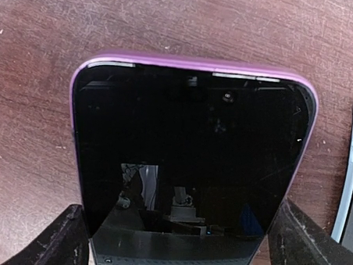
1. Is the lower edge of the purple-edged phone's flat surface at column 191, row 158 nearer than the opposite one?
No
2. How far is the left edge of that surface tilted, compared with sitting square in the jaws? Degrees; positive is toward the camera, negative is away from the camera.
0
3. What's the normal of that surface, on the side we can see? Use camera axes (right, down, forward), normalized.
(0.00, 0.48, -0.88)
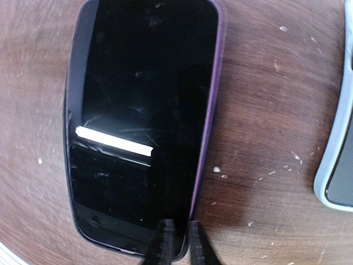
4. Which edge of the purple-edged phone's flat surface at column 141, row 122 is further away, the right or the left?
Left
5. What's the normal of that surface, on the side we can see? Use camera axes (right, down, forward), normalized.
(-0.10, 0.19, -0.98)
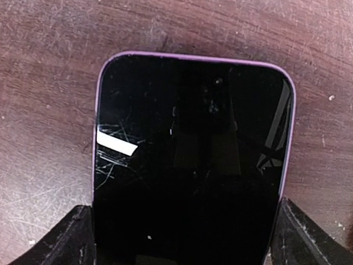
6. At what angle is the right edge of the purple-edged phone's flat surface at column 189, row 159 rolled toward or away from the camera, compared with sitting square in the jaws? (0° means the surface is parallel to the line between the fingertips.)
0 degrees
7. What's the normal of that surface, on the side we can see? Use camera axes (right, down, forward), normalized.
(-0.03, 0.05, -1.00)
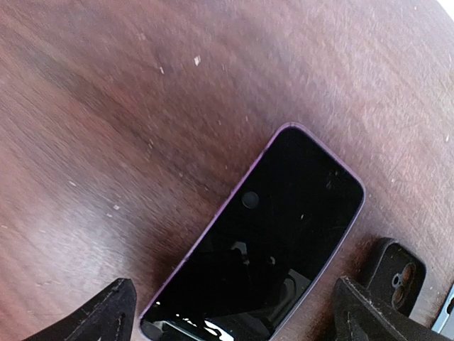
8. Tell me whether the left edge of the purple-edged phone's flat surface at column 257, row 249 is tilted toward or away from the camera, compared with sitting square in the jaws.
Toward
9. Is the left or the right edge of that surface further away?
Right
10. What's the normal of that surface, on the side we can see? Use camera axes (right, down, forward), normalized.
(0.18, -0.08, -0.98)
